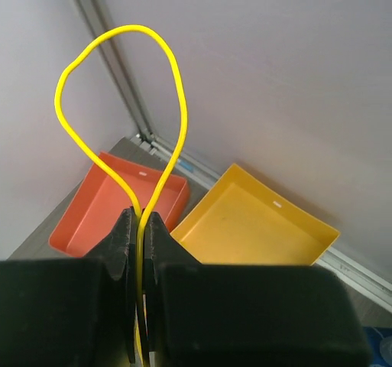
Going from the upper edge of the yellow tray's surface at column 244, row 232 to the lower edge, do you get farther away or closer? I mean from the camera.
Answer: Closer.
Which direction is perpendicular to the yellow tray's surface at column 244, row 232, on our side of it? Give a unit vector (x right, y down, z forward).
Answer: x=-0.12, y=-0.44, z=-0.89
